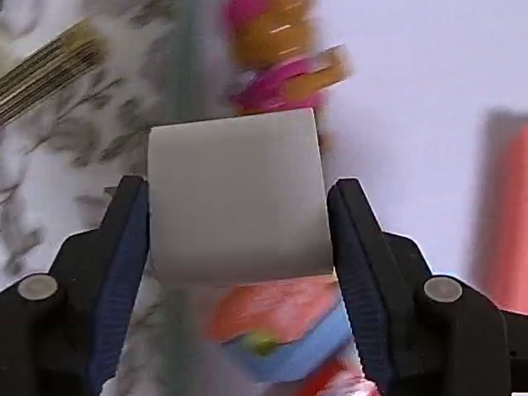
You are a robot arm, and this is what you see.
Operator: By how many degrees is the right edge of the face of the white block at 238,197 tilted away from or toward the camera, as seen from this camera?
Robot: 8° toward.
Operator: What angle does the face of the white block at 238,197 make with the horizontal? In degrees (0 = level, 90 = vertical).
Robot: 11°.
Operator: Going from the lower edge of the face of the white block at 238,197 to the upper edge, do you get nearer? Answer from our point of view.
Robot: Nope.
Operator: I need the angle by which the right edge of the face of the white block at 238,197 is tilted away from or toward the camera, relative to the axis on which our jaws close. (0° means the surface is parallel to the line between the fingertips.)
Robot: 8° toward.
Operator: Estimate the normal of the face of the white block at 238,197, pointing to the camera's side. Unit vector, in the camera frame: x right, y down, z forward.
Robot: [-0.08, -0.16, -0.98]
